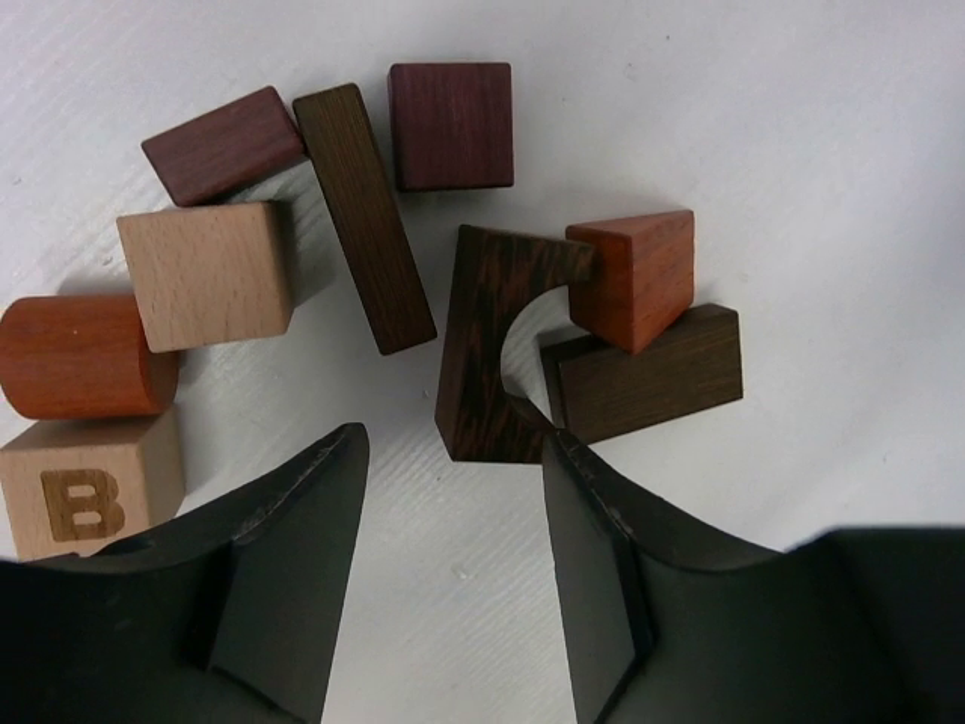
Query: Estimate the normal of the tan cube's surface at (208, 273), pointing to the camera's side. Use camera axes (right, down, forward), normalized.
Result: (0.19, 0.27, -0.94)
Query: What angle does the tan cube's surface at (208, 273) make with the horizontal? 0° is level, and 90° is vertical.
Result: 2°
